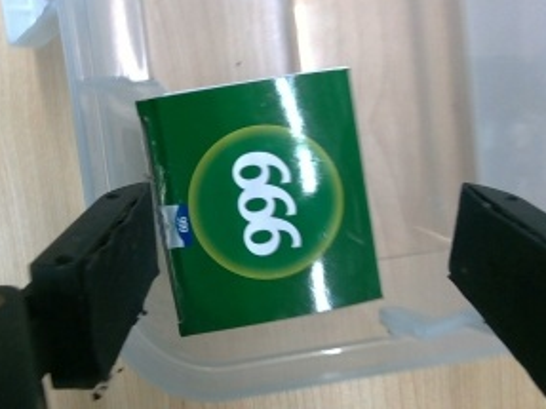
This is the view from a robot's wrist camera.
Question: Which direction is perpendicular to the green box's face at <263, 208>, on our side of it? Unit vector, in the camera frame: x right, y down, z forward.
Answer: [0.08, 0.12, -0.99]

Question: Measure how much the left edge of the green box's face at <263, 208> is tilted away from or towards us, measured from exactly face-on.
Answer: towards us by 3 degrees

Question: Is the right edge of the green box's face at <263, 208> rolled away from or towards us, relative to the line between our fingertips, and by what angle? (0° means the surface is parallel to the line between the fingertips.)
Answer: away from us by 3 degrees

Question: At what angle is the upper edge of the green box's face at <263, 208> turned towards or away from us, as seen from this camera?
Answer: towards us by 7 degrees

